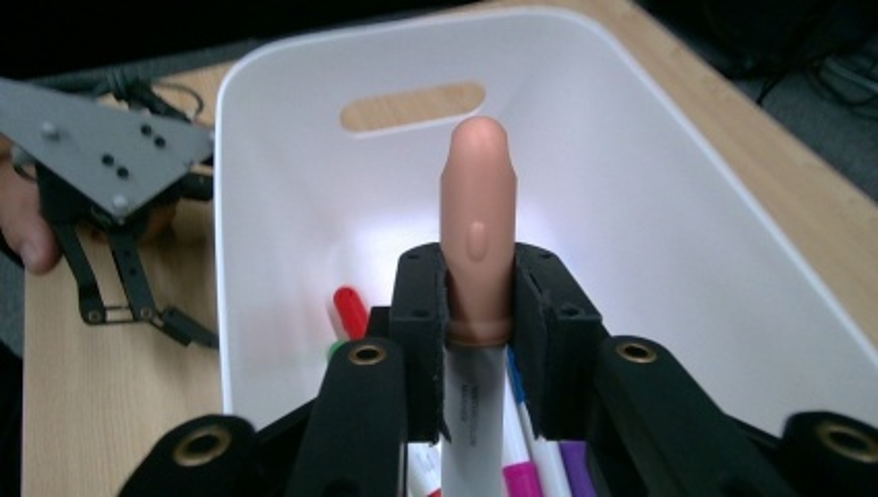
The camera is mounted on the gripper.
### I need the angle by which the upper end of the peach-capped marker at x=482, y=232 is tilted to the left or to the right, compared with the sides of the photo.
To the right by 1 degree

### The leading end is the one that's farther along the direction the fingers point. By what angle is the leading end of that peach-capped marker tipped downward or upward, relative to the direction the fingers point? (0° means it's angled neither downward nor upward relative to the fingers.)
Upward by 74 degrees

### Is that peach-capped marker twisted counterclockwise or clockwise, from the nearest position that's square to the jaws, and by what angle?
Clockwise by 1 degree

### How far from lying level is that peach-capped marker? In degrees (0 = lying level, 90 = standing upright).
33 degrees

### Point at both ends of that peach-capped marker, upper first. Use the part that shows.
x=485, y=116 and x=479, y=345

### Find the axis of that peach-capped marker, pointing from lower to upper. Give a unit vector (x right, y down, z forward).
[0.02, -1.00, -0.03]

